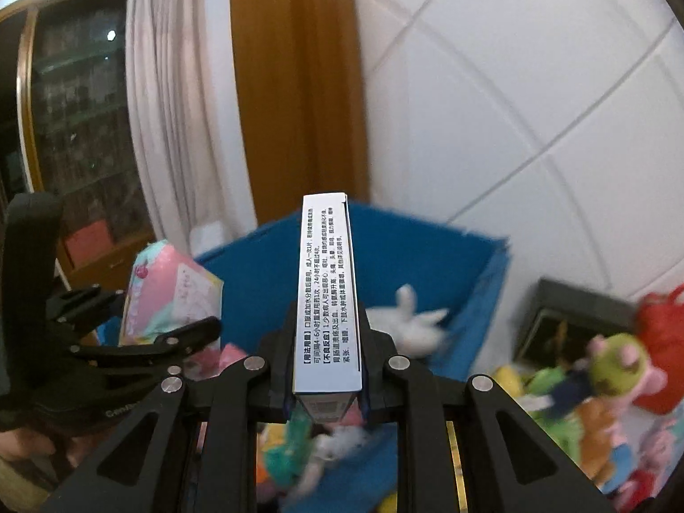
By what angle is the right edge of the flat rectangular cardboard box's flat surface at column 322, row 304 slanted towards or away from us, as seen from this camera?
towards by 4°
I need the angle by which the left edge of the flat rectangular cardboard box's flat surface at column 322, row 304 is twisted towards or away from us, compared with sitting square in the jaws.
away by 3°
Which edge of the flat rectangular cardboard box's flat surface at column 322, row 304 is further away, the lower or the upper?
upper
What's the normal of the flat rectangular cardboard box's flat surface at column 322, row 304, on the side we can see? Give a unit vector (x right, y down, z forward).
(-0.01, -0.60, -0.80)
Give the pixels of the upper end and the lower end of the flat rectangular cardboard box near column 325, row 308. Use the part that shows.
column 324, row 192 and column 326, row 422
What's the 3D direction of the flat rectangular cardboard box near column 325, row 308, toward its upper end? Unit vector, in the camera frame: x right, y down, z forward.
(-0.04, -0.80, 0.59)
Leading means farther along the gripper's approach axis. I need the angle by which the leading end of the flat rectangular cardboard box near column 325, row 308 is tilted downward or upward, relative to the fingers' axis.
up by 34°
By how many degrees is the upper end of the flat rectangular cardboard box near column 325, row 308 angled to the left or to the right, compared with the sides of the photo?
0°
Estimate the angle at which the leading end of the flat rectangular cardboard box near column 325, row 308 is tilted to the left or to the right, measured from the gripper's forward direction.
left by 1°
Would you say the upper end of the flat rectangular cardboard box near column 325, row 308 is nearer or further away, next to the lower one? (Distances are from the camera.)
further away
